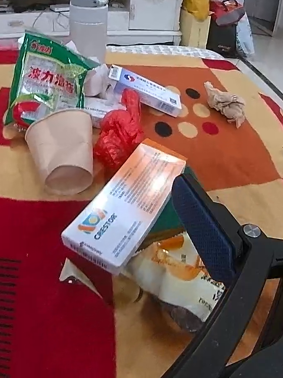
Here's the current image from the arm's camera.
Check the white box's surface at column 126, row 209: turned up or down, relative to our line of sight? up
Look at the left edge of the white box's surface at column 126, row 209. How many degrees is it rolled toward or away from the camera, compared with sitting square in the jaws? away from the camera by 5 degrees
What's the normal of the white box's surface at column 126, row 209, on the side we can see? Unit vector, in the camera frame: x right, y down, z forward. (0.12, -0.64, -0.76)
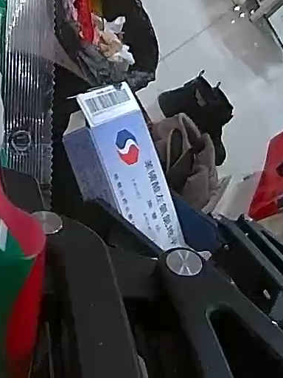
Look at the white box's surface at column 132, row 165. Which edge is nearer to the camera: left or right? the left edge
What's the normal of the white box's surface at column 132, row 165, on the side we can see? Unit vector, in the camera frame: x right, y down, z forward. (0.77, -0.22, -0.60)
